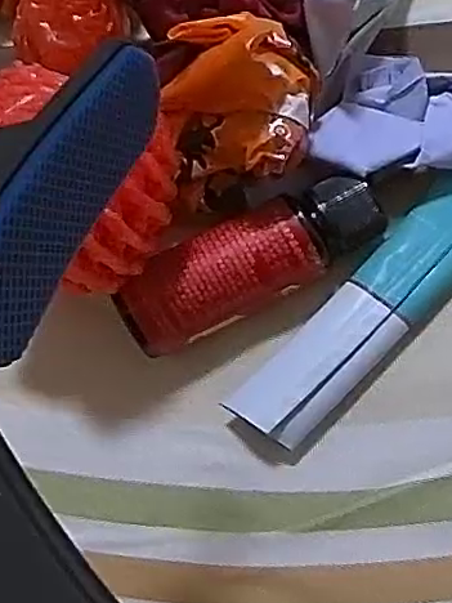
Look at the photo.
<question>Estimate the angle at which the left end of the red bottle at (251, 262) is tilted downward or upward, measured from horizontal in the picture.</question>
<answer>27 deg down</answer>
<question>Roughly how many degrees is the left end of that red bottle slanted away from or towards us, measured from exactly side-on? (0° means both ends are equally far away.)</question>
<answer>3 deg towards</answer>
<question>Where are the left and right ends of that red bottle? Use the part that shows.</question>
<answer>(126, 323) and (375, 195)</answer>
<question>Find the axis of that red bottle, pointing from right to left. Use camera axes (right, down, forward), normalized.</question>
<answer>x=-0.87, y=0.49, z=0.00</answer>
